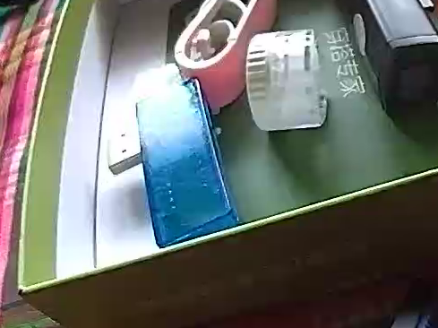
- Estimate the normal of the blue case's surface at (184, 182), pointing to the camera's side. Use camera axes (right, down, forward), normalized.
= [-0.32, -0.55, -0.77]
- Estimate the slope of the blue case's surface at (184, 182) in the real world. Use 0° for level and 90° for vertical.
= 2 degrees
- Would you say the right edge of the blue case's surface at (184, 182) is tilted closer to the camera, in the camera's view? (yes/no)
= yes
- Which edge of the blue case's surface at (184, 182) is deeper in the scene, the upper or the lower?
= the upper edge
